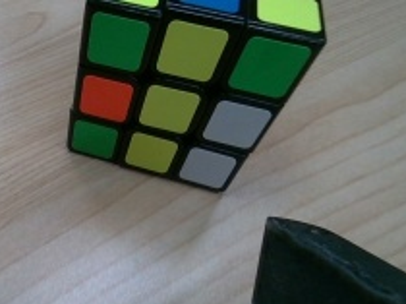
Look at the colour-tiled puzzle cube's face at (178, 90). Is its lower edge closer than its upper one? No.
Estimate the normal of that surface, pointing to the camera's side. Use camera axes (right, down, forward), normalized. [-0.05, 0.65, -0.75]
